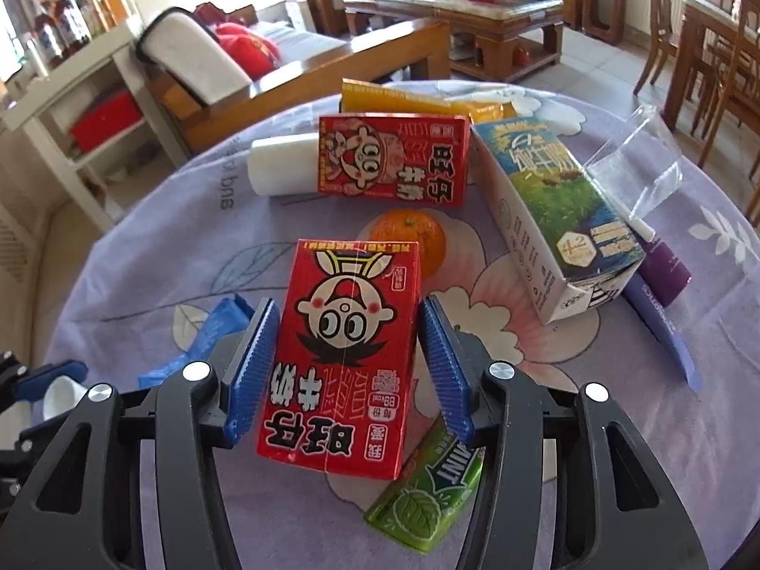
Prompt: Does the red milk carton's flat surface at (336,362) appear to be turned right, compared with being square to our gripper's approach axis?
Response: No

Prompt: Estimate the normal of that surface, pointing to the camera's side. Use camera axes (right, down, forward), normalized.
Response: x=-0.04, y=-0.31, z=-0.95

